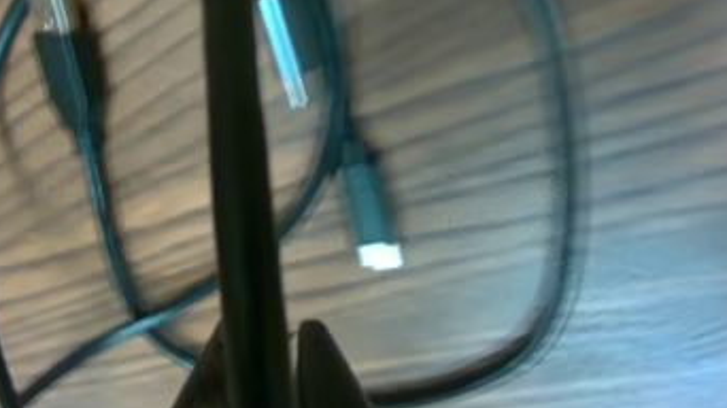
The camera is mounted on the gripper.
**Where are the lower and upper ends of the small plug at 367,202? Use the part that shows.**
383,271 and 352,135

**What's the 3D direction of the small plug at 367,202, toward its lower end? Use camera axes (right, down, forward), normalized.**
(0.21, 0.93, 0.29)

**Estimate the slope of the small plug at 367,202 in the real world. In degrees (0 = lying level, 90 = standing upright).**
7 deg

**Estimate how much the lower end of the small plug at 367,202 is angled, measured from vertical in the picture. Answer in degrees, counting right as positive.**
13

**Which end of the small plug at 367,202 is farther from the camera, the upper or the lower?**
Lower

